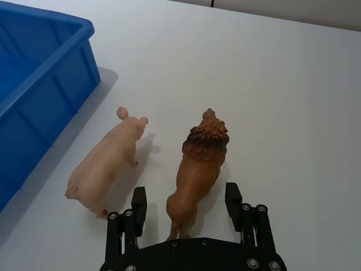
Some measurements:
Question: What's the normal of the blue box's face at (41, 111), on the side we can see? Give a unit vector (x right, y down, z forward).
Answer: x=0.95, y=0.30, z=-0.08

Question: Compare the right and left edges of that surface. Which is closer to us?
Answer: The left edge

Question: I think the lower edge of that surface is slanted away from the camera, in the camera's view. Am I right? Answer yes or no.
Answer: Yes

